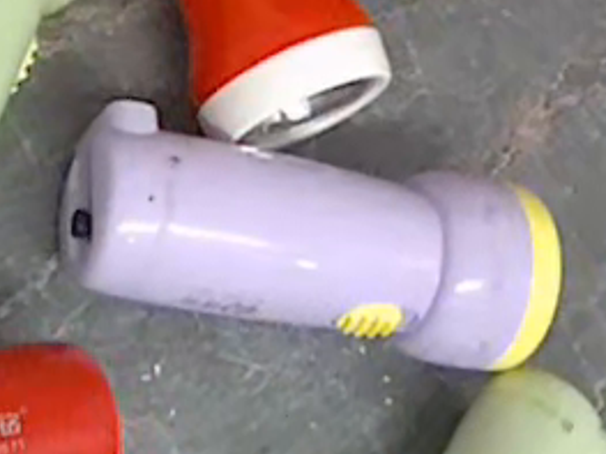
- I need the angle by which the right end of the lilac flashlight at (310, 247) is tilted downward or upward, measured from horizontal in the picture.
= 12 deg downward
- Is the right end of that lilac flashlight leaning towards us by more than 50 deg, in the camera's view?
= No
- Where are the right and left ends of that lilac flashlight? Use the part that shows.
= (558, 298) and (62, 196)
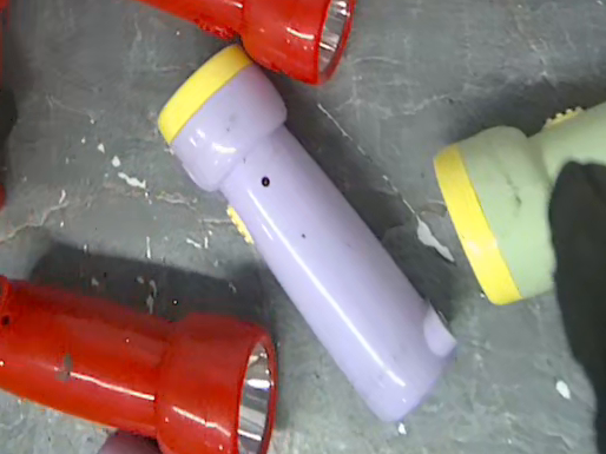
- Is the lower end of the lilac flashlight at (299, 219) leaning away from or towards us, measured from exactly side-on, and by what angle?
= 4 deg away from us
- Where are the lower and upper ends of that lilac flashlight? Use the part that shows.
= (428, 395) and (193, 74)
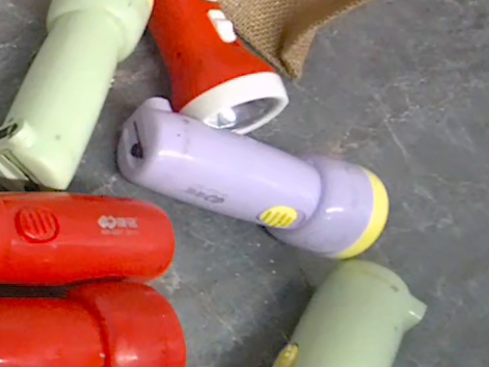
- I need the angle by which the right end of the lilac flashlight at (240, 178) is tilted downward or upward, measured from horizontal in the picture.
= 20 deg downward
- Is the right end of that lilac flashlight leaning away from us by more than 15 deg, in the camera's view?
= Yes
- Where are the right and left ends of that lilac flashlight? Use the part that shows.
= (383, 229) and (119, 135)
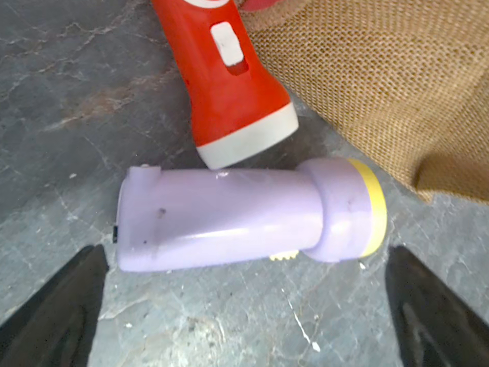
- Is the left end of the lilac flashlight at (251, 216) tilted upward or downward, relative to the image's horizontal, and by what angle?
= 4 deg downward
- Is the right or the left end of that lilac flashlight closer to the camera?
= The left end
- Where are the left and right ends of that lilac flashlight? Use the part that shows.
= (116, 226) and (385, 206)
